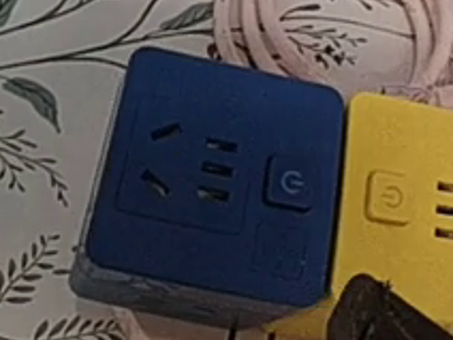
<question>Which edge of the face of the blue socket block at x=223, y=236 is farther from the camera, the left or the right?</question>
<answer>the right edge</answer>
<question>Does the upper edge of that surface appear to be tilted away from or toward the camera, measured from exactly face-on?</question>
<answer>away from the camera</answer>
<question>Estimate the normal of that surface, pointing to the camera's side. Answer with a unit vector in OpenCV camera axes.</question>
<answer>x=0.24, y=-0.28, z=-0.93</answer>
